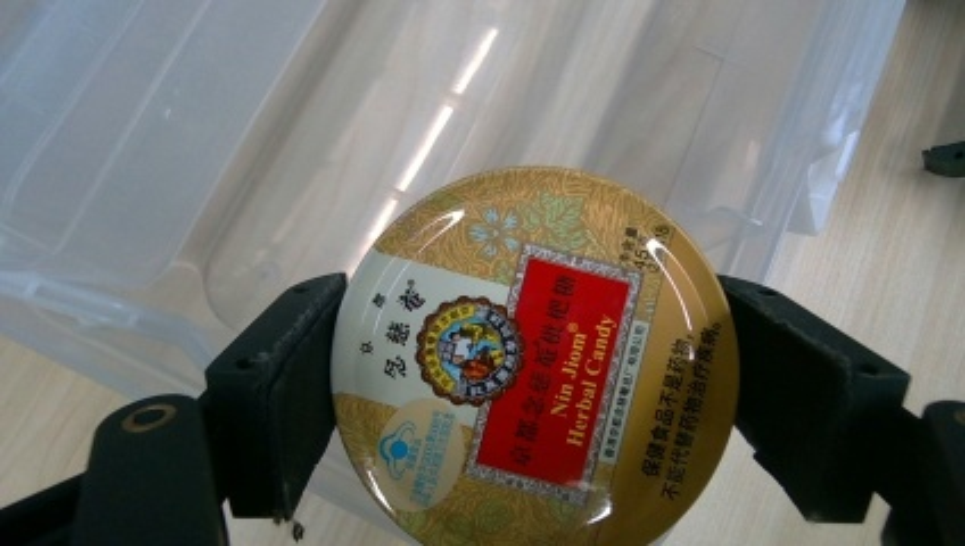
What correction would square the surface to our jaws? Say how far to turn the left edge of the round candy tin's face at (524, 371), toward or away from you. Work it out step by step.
Normal (right, down, forward): [-0.03, -0.03, -1.00]
Line between the fingertips: [1.00, 0.00, 0.00]
Result: turn it toward me by 1 degree
